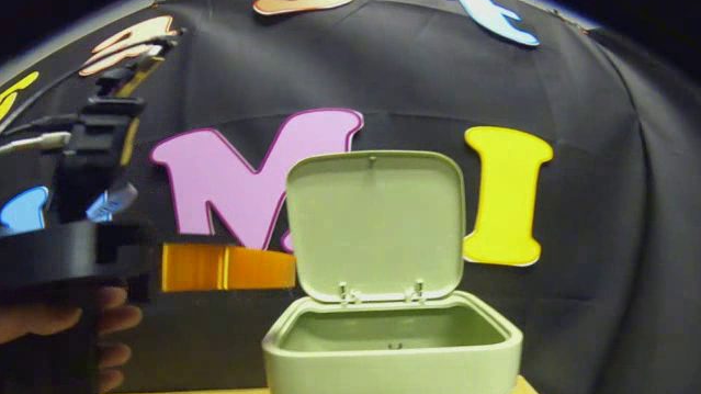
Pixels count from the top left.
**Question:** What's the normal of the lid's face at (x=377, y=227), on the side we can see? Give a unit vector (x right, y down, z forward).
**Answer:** [-0.03, 0.00, -1.00]

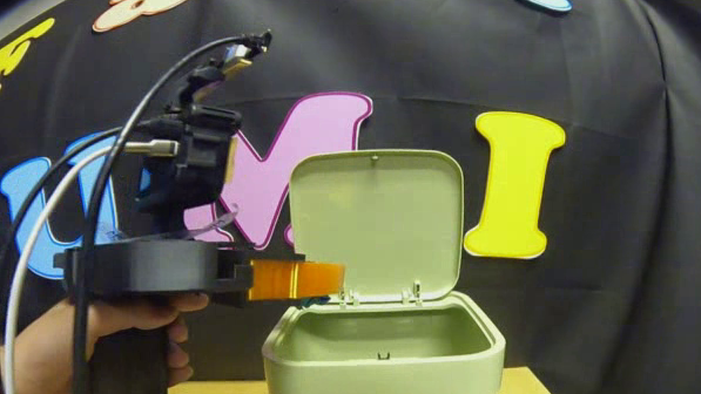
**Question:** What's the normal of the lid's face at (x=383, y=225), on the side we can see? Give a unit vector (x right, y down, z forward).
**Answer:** [-0.06, 0.08, -1.00]

